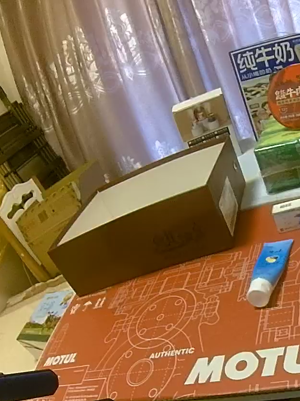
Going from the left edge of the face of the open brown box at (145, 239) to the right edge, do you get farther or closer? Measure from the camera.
Closer.

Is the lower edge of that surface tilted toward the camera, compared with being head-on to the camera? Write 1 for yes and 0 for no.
0

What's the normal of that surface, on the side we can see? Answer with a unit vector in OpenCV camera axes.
[-0.29, 0.47, -0.83]

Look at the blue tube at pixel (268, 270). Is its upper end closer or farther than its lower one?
Farther.

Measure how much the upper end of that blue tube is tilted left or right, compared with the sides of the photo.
Right by 25 degrees.

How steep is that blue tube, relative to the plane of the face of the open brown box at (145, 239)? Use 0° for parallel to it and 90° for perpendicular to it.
75 degrees.

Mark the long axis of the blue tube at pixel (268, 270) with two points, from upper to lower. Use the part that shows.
(284, 236) and (252, 305)

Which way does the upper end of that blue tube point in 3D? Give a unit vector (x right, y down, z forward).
[0.50, -0.32, 0.80]

